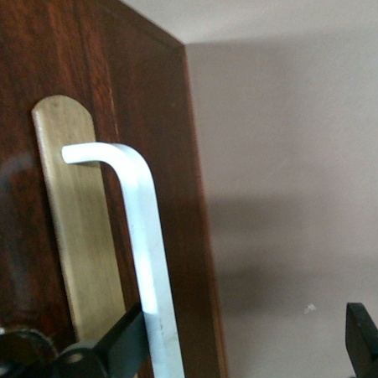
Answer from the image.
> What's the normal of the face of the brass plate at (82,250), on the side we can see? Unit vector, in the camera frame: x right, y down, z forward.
x=0.87, y=-0.10, z=-0.48
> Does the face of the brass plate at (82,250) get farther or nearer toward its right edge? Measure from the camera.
Farther.
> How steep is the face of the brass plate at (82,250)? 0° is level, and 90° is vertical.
90°.
